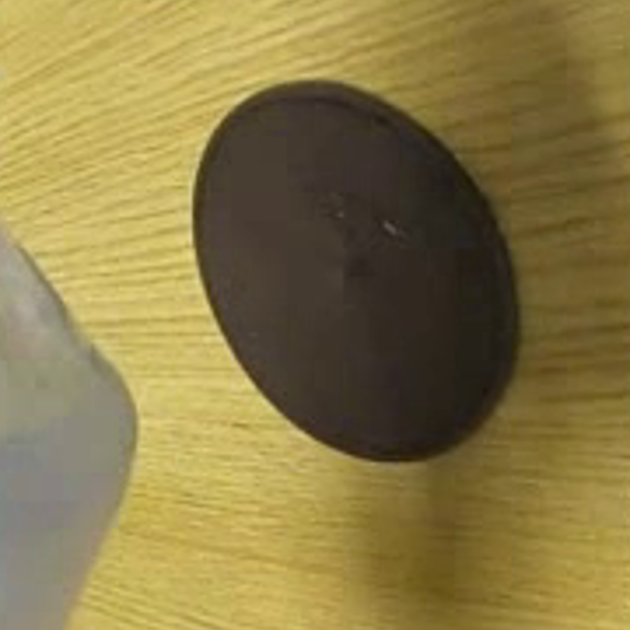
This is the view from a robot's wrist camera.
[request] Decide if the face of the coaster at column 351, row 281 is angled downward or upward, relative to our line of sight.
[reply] Downward.
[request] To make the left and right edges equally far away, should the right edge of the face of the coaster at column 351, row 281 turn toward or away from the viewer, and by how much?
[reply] Turn it 39° away from the viewer.
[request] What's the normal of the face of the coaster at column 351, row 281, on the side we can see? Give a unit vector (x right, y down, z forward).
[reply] (-0.61, 0.39, -0.70)
